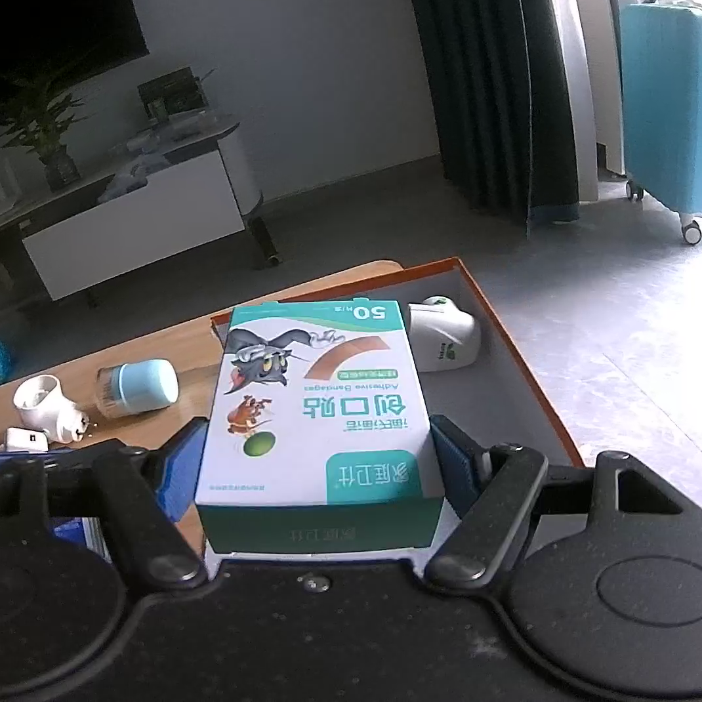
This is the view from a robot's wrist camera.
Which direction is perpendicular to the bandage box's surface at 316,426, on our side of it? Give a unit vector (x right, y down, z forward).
(-0.01, -0.73, -0.68)
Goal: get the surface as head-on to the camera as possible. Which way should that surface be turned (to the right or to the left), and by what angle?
turn it 4° to the right
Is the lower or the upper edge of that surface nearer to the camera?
the lower edge
